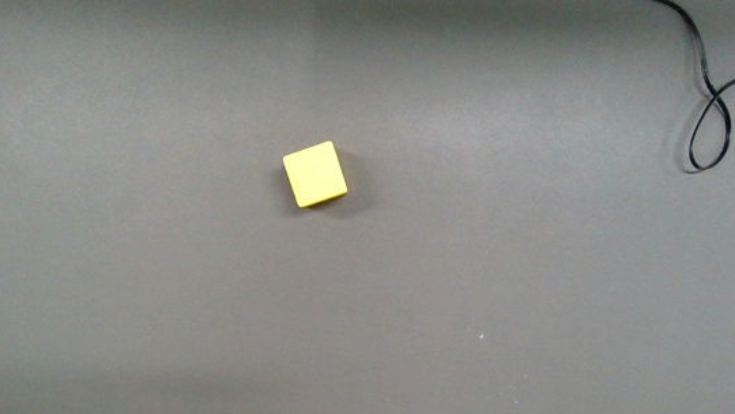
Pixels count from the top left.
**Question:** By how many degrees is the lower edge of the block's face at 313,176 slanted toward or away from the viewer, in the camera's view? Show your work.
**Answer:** Normal (right, down, forward): x=0.07, y=-0.04, z=-1.00
Result: 5° toward the viewer.

